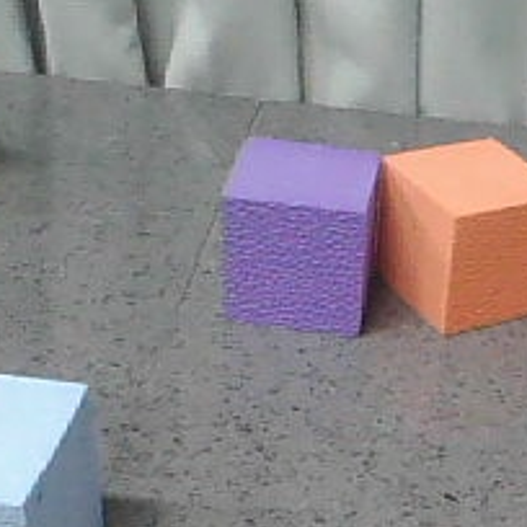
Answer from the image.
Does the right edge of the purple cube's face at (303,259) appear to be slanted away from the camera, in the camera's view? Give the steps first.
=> Normal (right, down, forward): x=-0.22, y=0.48, z=-0.85
Result: no
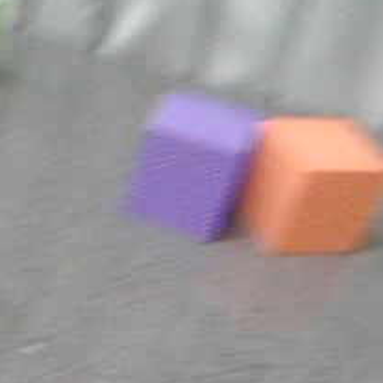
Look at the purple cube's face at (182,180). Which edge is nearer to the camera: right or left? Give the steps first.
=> Normal (right, down, forward): x=-0.22, y=0.40, z=-0.89
Result: the right edge
